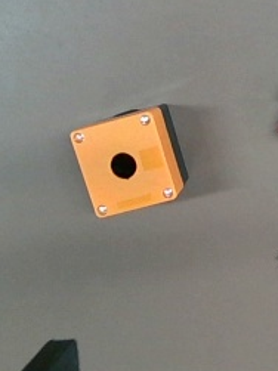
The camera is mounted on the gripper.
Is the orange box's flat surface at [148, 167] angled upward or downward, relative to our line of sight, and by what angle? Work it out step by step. Normal (right, down, forward): [-0.25, 0.26, -0.93]
Result: Downward by 14°
